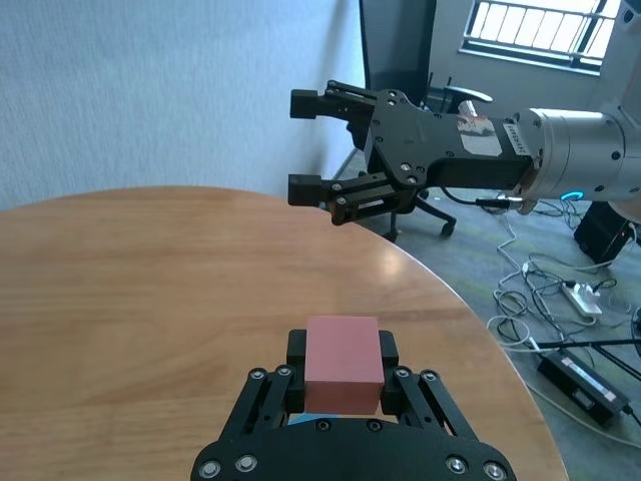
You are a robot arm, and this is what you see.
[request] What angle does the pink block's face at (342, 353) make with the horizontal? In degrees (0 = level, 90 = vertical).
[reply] 7°
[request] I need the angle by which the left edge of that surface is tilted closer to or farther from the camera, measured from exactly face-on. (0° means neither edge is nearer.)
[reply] closer by 3°
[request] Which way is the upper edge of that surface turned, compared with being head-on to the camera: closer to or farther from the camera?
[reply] farther
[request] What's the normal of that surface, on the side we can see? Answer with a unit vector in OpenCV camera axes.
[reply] x=0.00, y=-0.84, z=-0.55
